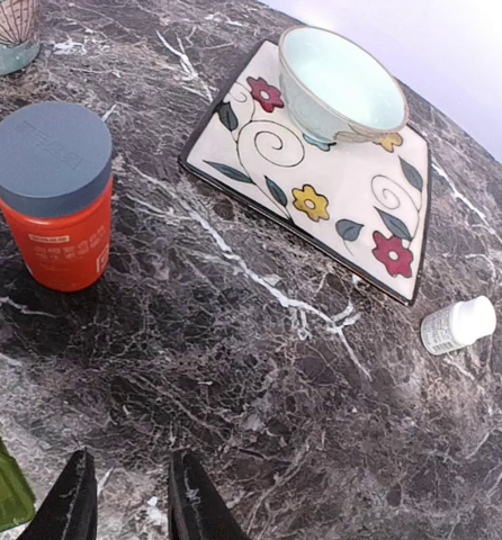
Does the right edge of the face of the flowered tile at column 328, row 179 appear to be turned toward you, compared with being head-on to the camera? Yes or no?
No
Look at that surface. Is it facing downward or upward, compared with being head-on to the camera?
Up
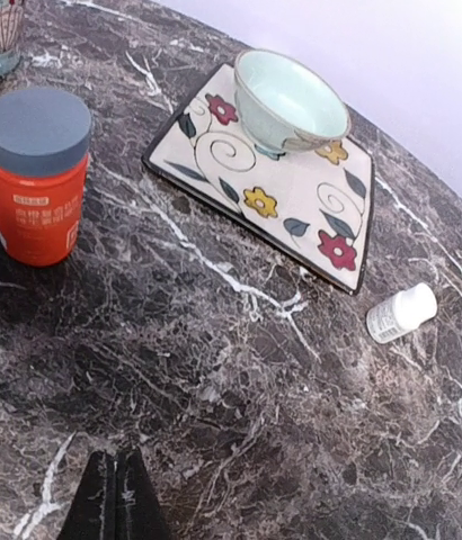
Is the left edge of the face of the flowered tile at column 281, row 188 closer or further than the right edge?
Closer
